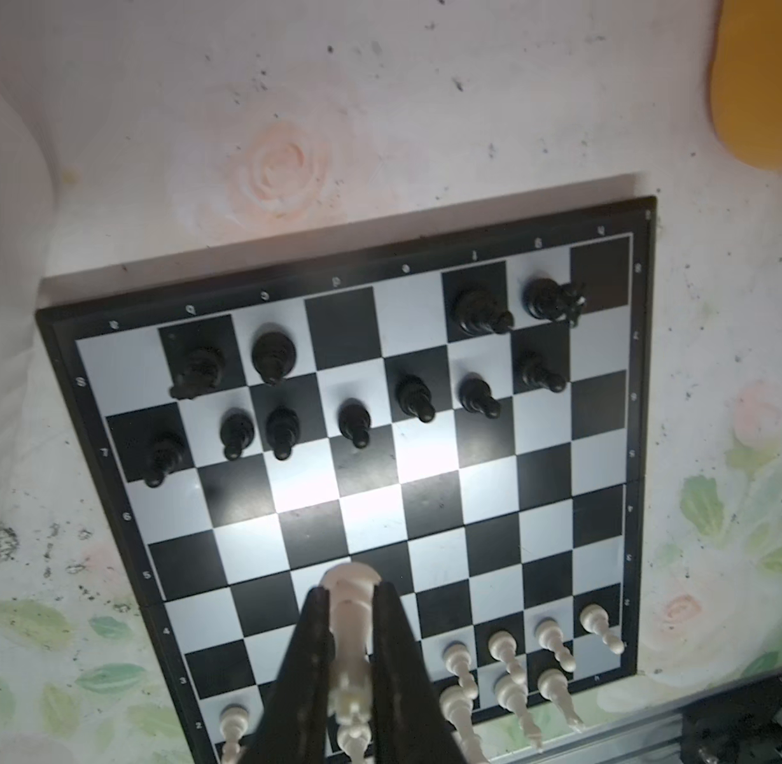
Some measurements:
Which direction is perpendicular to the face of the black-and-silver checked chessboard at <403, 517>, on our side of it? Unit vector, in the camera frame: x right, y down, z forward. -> x=0.23, y=0.30, z=-0.93
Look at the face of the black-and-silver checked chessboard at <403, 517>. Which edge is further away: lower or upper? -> The lower edge.
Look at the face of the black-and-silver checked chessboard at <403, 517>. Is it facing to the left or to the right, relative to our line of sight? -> To the right.
